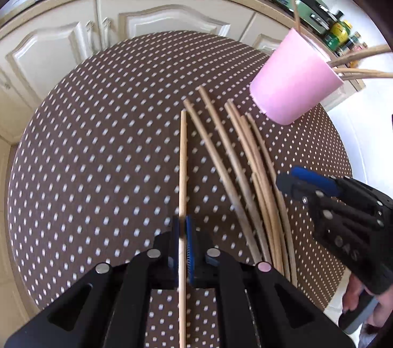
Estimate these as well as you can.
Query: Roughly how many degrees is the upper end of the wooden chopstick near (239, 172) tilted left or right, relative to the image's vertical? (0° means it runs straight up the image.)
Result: 21° left
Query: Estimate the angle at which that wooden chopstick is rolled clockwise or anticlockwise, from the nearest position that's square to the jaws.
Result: 22° anticlockwise
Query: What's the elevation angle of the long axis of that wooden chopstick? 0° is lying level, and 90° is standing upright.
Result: 0°
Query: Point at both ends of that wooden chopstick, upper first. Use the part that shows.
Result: (198, 86) and (268, 263)
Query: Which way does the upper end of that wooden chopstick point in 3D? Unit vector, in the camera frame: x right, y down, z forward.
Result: (-0.35, -0.93, 0.14)
